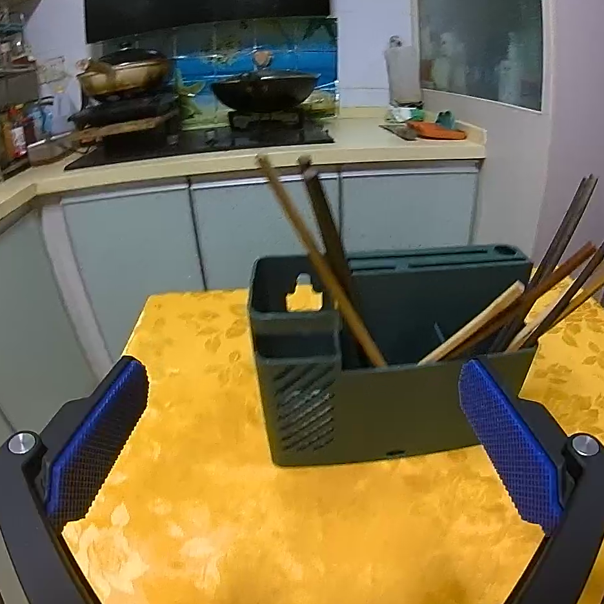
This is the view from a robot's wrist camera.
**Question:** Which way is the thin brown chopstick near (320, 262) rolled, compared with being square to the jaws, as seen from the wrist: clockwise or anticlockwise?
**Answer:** Anticlockwise

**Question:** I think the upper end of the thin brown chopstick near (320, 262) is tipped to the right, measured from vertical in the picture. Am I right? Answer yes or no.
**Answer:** No

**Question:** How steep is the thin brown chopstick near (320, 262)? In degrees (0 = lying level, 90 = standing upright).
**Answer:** 65 degrees

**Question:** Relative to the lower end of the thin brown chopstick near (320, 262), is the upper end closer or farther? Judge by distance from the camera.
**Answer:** Closer

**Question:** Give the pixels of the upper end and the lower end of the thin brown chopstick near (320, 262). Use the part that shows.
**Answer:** (258, 155) and (380, 369)

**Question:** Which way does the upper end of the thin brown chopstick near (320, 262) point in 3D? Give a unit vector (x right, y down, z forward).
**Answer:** x=-0.45, y=-0.70, z=-0.56

